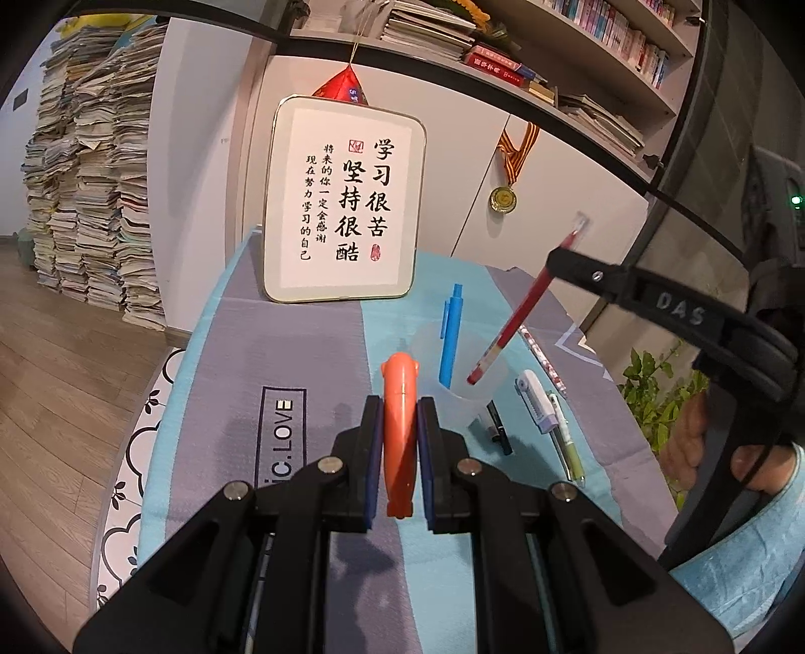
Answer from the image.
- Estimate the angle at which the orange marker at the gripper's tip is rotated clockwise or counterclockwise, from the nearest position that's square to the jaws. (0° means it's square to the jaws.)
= 0°
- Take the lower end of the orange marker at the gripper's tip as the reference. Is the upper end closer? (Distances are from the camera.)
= nope
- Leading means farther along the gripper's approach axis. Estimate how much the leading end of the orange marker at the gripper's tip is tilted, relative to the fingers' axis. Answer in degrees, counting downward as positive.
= -47
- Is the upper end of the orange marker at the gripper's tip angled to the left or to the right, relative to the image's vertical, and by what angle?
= 0°
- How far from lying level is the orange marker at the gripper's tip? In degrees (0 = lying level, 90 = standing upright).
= 21°
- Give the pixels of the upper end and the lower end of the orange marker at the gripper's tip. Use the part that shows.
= (399, 352) and (400, 517)
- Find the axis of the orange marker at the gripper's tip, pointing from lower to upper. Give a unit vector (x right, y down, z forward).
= x=0.00, y=-0.88, z=0.47
